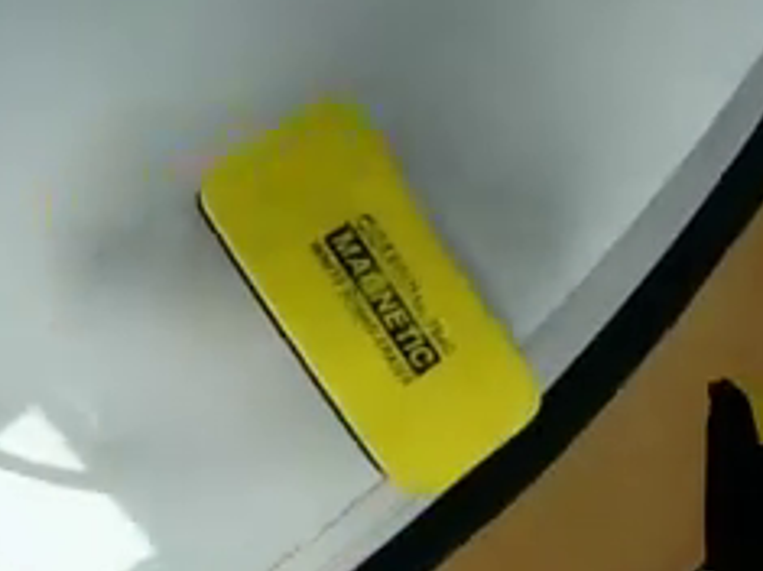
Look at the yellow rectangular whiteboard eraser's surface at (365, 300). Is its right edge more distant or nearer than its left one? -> more distant
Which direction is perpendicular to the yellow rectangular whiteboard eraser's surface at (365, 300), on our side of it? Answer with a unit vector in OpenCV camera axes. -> (0.27, -0.04, -0.96)
